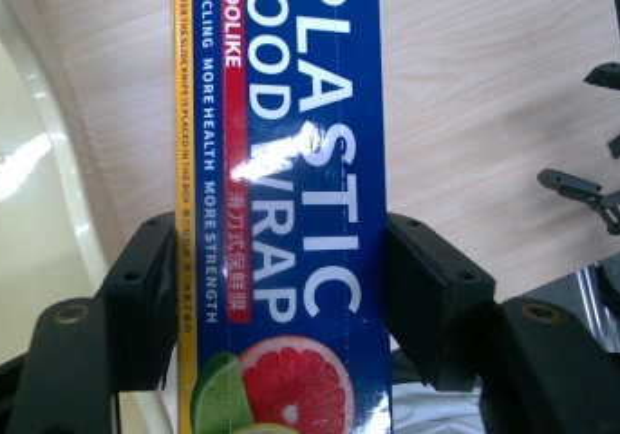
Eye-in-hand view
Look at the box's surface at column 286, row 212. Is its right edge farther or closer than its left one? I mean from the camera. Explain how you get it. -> Normal (right, down, forward): (0.30, -0.12, -0.95)
Result: Farther
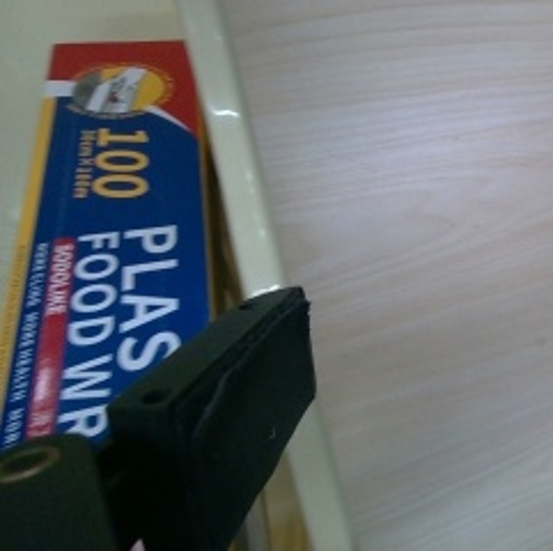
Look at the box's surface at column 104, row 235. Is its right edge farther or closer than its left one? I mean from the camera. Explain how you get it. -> Normal (right, down, forward): (-0.16, -0.58, -0.80)
Result: Closer
